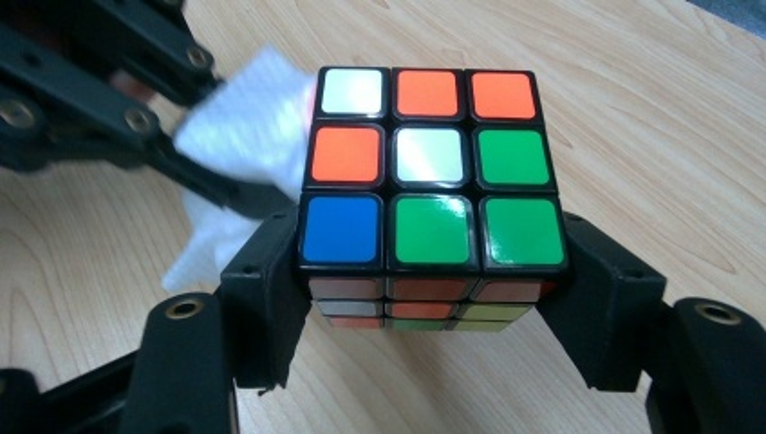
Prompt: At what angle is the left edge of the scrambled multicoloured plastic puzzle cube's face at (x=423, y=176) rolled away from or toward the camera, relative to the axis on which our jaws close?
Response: 1° away from the camera

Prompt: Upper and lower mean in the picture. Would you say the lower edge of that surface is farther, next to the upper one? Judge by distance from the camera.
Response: No

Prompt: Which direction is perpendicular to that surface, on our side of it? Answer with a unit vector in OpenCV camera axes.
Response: (-0.01, -0.44, -0.90)

